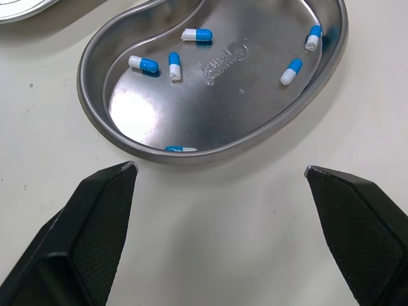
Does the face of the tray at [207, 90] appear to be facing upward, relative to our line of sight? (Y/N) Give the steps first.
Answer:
Normal (right, down, forward): x=0.01, y=-0.32, z=-0.95
Result: Y
